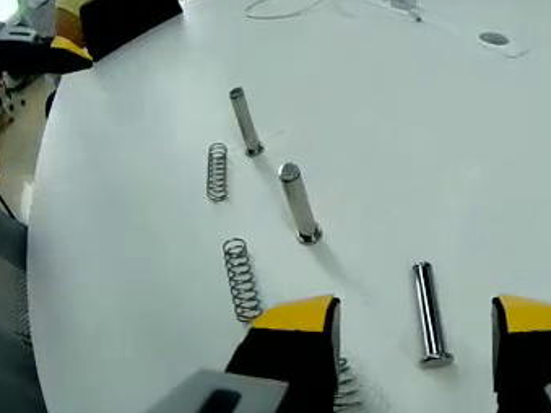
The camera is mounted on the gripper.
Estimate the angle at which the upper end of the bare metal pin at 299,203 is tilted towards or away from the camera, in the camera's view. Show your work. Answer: Ends: upper 286,163; lower 313,243
Axis, lower to upper (right, down, forward): [-0.26, -0.63, -0.73]
Result: towards by 49 degrees
